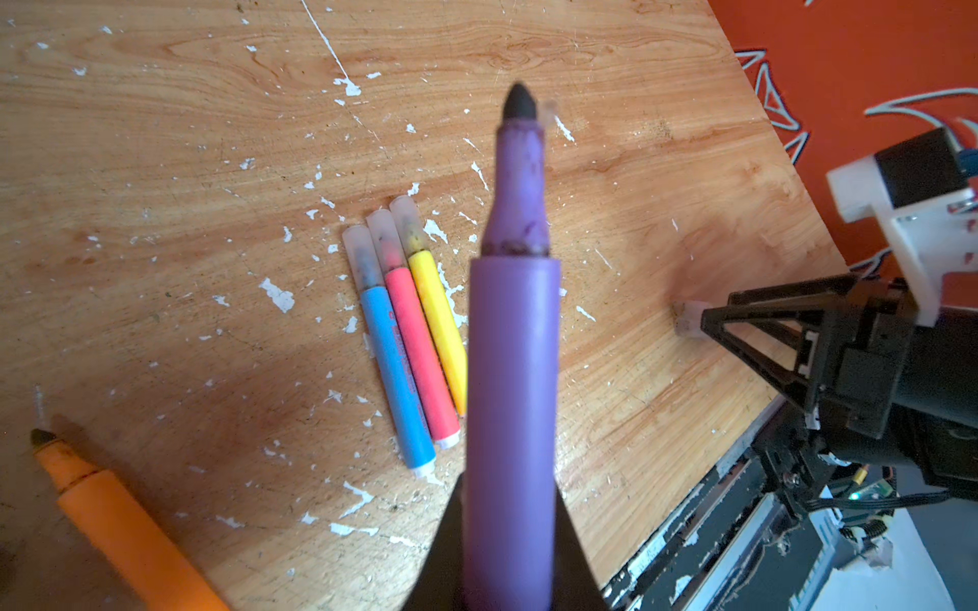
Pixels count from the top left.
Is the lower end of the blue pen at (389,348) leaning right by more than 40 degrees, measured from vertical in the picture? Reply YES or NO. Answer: NO
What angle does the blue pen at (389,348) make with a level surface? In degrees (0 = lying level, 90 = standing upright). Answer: 1 degree
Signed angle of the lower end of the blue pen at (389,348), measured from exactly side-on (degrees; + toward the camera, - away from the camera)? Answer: 7
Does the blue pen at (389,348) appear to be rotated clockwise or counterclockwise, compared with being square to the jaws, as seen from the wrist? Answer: counterclockwise
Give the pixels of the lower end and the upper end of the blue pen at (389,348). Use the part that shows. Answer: (426,475) and (353,225)
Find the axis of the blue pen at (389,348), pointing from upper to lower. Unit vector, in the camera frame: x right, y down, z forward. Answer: x=0.34, y=0.93, z=-0.12
